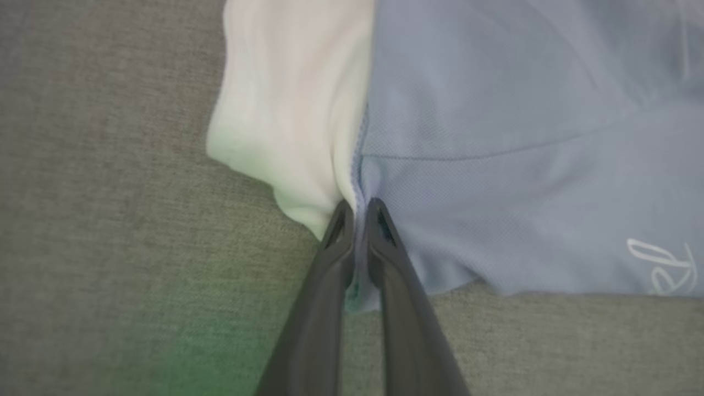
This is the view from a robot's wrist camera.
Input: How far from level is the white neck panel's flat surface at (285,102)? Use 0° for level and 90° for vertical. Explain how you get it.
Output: Normal (right, down, forward): (0.20, -0.11, -0.97)
Up: (0.13, -0.09, -0.99)
Result: 4°
